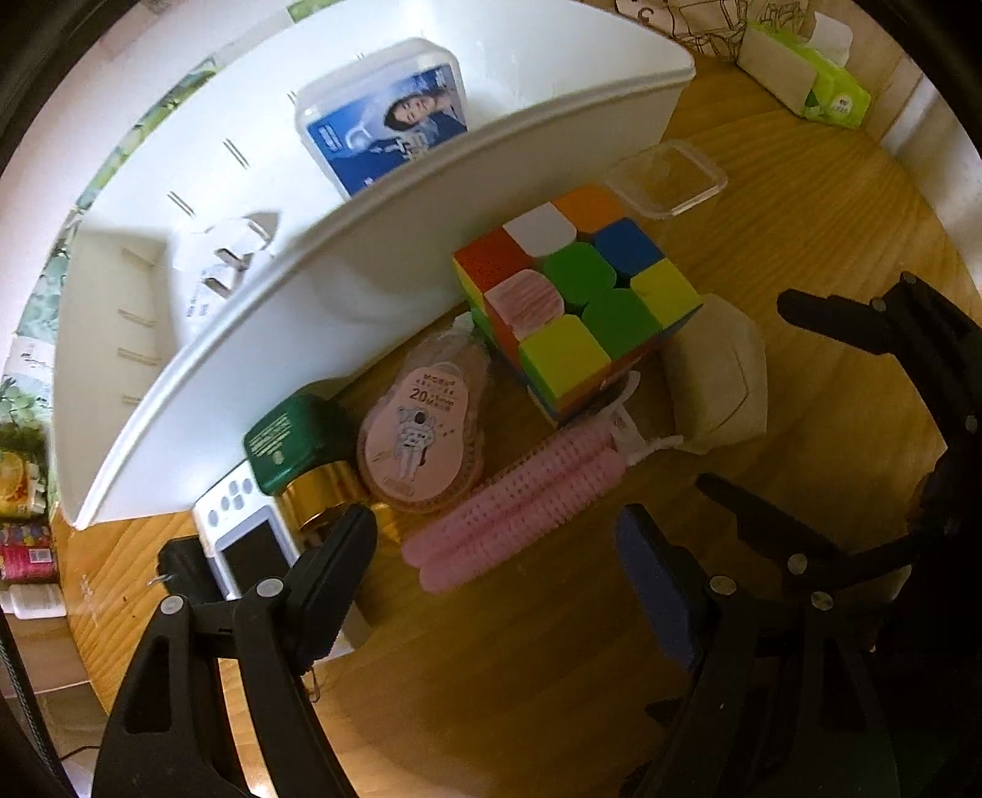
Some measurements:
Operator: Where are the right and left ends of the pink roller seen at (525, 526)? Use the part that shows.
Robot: (623, 457) and (423, 588)
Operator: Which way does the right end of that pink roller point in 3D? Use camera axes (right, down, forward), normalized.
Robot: x=0.82, y=-0.57, z=0.00
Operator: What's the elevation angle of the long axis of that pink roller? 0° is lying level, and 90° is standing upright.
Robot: 2°
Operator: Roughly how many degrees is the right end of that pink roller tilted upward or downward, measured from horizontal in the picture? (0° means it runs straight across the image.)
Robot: Up by 33°
